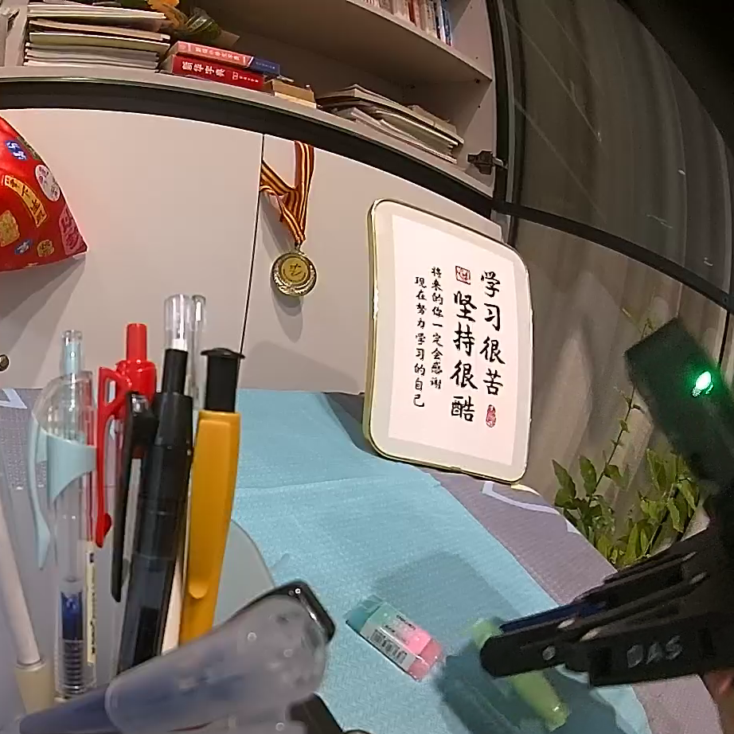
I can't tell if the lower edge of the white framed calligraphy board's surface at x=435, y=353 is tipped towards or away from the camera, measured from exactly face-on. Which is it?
towards
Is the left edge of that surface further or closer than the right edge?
closer
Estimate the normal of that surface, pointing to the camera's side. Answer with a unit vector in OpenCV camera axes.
[0.41, -0.14, -0.90]
